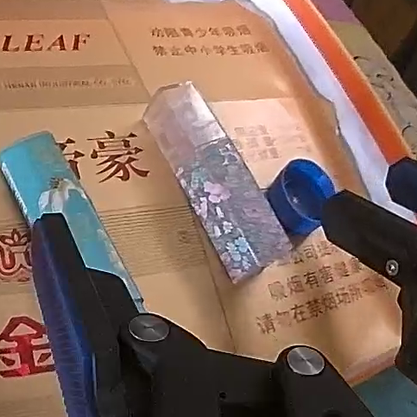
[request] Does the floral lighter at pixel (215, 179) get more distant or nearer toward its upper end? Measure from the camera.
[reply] More distant
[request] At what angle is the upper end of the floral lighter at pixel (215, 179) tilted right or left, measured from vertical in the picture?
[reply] Left by 29°
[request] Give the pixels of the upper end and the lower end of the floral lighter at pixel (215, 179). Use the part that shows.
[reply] (161, 87) and (264, 272)
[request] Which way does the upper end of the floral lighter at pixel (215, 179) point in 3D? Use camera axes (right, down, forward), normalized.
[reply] (-0.48, -0.84, 0.25)
